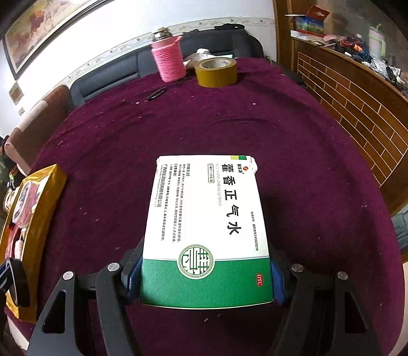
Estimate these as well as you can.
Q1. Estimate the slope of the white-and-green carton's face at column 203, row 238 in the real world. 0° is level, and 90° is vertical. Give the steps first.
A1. Normal (right, down, forward): x=0.00, y=-0.60, z=-0.80
Up: x=-0.17, y=-0.59, z=-0.79
Result: 10 degrees

